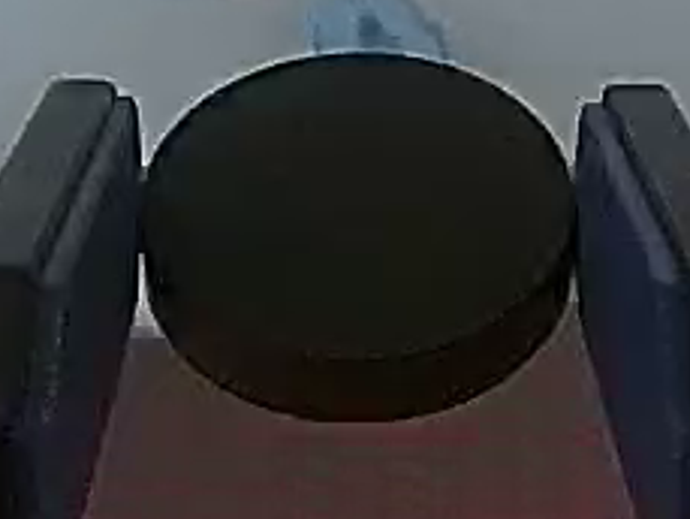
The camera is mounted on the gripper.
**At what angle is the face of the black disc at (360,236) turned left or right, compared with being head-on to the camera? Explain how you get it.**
Normal (right, down, forward): [-0.04, -0.61, -0.79]
Result: left by 2°

